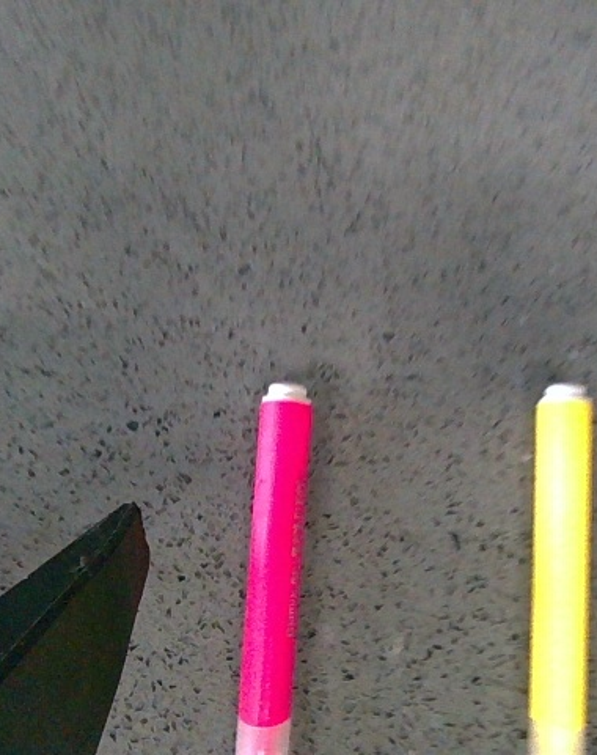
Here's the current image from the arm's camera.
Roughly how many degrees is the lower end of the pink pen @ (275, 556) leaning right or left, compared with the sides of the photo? Left by 4°.
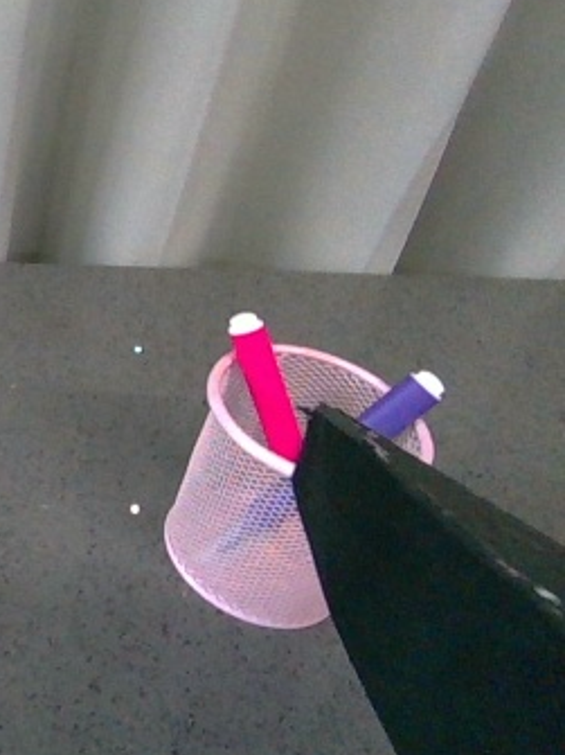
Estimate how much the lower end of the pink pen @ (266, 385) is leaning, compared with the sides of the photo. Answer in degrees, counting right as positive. 19
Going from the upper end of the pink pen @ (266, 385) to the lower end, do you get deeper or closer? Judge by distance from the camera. Deeper.
